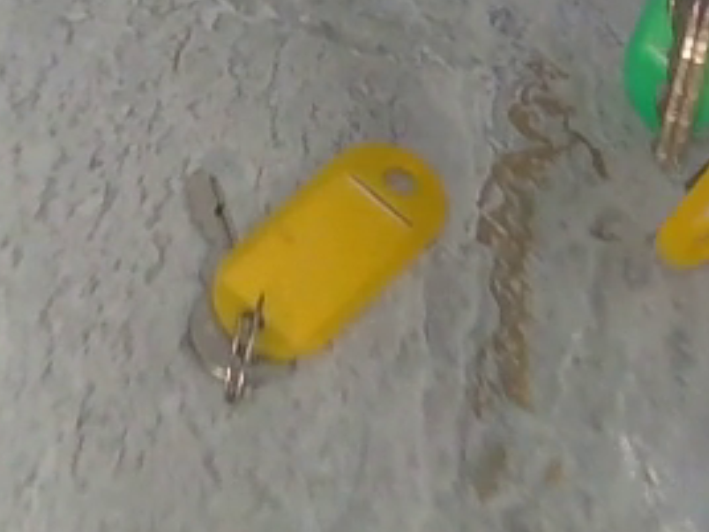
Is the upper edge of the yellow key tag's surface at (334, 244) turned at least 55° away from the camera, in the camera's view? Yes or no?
No
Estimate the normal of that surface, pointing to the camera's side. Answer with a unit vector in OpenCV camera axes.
x=0.25, y=-0.50, z=-0.83
